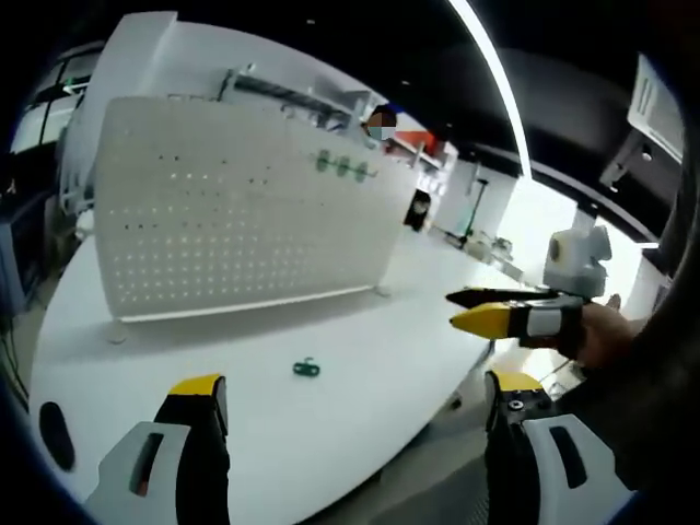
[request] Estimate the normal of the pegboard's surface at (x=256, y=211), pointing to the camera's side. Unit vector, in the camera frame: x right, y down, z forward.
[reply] (0.63, 0.45, -0.63)
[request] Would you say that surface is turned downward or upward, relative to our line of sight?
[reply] Downward
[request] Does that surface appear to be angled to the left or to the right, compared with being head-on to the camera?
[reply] To the right
